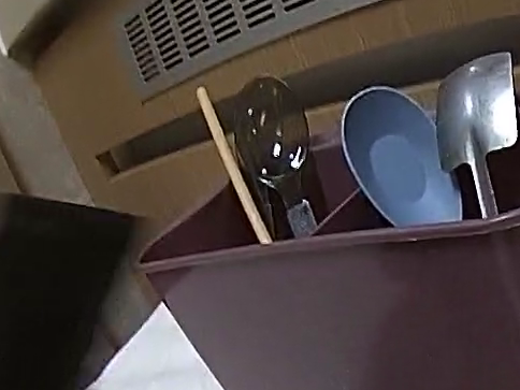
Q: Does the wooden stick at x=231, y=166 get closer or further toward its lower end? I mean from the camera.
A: Closer.
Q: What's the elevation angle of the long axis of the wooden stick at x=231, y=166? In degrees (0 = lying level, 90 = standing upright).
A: 43 deg.
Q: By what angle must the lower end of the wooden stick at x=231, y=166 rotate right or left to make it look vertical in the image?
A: Turn it 23 deg left.
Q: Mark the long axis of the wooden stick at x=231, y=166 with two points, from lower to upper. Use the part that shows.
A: x=267, y=245 and x=199, y=87
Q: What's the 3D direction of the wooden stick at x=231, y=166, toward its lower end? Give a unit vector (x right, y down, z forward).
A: (0.39, 0.75, -0.53)
